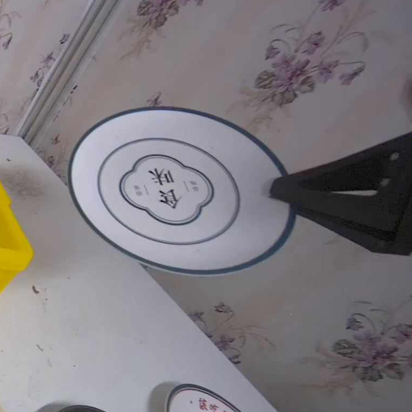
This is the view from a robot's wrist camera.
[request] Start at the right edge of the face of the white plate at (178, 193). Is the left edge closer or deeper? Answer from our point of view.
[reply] Closer
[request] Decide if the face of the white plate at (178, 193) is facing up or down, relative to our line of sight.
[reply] Up
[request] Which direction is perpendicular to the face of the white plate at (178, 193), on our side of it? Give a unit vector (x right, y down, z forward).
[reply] (0.47, -0.58, -0.66)
